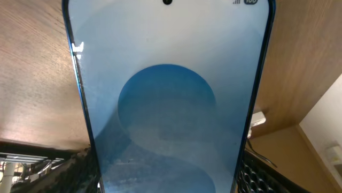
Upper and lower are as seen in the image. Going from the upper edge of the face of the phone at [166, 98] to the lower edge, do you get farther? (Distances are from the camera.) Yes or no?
Yes.

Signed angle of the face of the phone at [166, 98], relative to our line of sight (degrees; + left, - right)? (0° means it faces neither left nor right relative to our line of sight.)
-1

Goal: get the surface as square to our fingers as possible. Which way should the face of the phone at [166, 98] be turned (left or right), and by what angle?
Turn it left by 3°.

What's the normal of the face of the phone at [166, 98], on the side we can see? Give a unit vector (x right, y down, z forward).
(0.04, 0.35, -0.93)

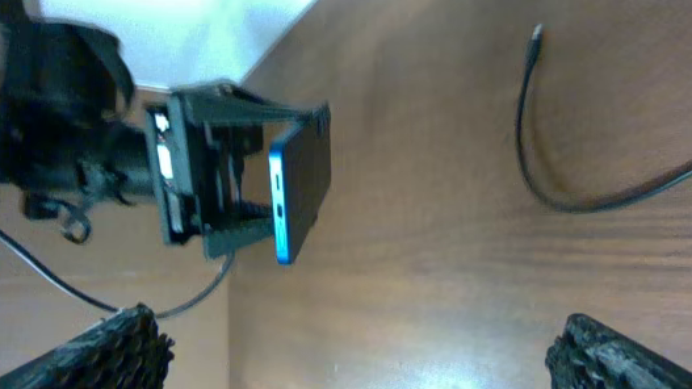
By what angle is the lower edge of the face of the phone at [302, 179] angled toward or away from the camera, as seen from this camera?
0°.

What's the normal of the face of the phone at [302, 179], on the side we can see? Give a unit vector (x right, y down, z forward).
(0.98, 0.01, -0.22)

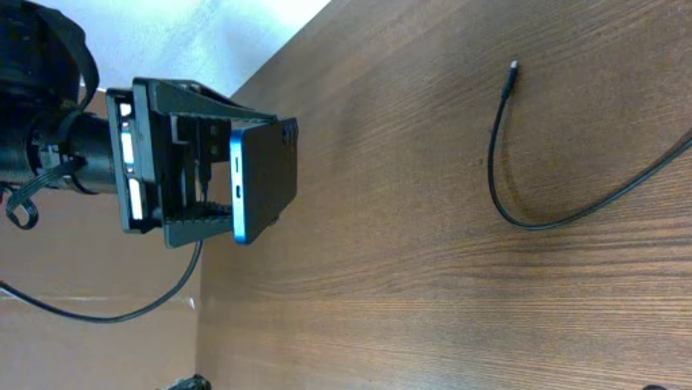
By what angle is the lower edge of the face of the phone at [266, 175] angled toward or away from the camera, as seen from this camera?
Away by 2°.

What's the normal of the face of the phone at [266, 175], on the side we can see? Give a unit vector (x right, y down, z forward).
(0.98, 0.03, -0.21)

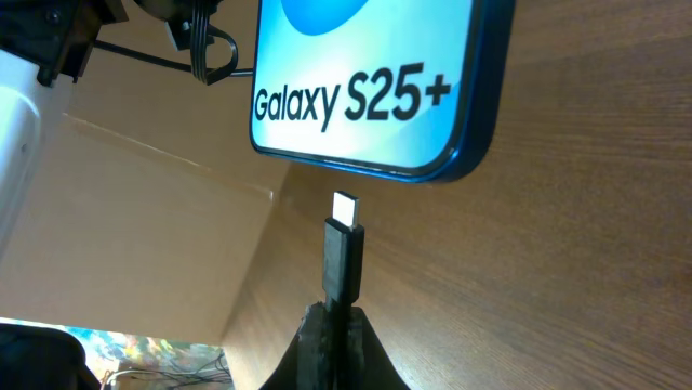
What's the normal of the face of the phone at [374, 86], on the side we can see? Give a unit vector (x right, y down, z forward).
(-0.73, -0.05, -0.68)

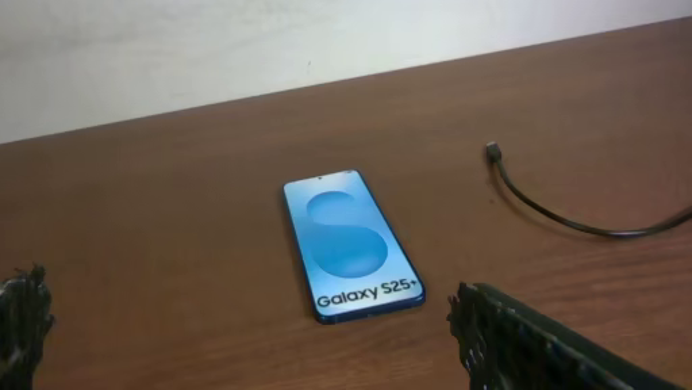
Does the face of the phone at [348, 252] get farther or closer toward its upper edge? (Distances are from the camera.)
Farther.

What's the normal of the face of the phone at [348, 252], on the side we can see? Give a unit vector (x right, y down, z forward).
(-0.05, -0.79, -0.61)

